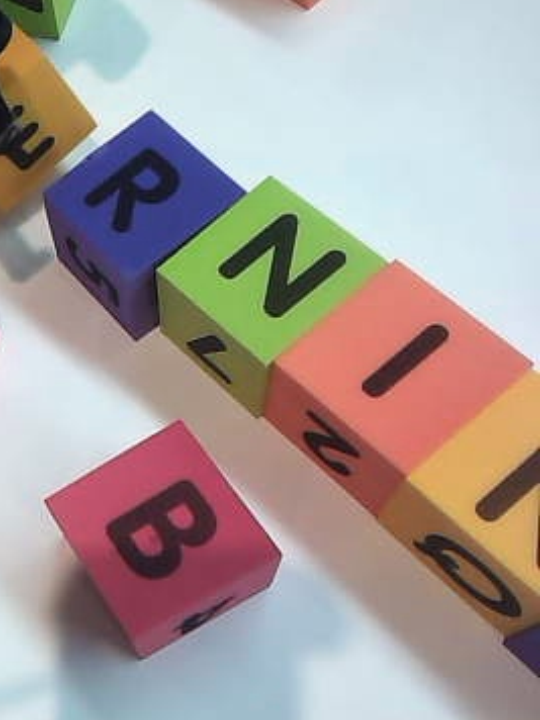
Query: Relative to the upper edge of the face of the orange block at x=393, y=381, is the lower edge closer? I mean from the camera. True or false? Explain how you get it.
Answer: Normal (right, down, forward): (0.07, -0.39, -0.92)
Result: true
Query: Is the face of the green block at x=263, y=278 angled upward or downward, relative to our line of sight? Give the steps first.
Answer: Normal (right, down, forward): (0.08, -0.39, -0.92)
Result: upward
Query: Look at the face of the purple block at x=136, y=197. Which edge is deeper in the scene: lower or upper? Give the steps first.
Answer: Normal (right, down, forward): (0.07, -0.37, -0.93)
Result: the upper edge
